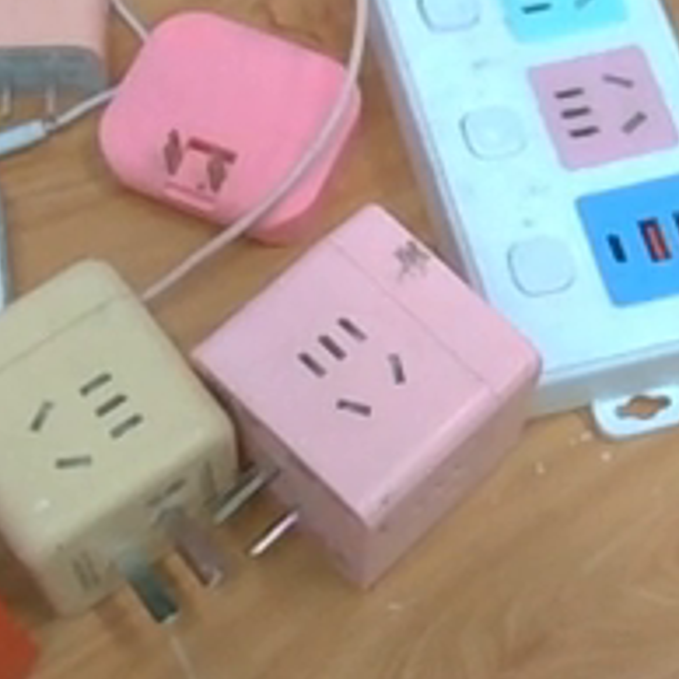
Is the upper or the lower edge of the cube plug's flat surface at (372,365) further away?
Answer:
the upper edge
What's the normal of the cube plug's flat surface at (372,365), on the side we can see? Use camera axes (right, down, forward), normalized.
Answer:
(0.01, -0.41, -0.91)
